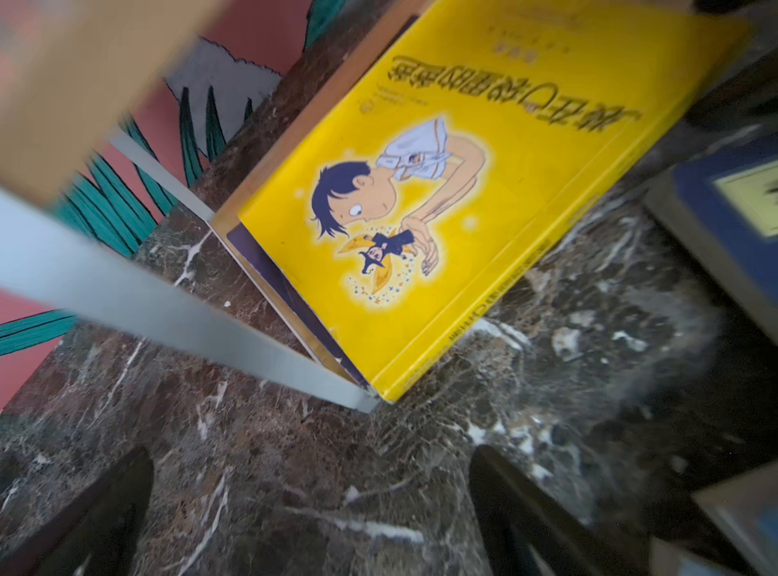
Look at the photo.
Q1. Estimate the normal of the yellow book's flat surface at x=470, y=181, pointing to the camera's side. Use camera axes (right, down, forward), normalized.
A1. [-0.19, -0.33, -0.93]

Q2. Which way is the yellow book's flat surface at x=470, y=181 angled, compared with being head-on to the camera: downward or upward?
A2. up

